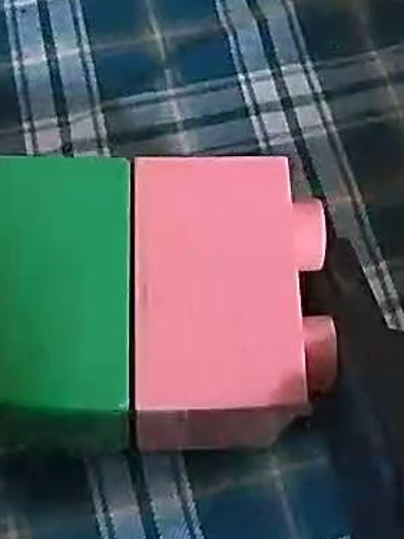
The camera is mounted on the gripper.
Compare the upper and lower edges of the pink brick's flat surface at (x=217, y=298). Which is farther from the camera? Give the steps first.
Normal (right, down, forward): [0.06, -0.34, -0.94]
Result: upper
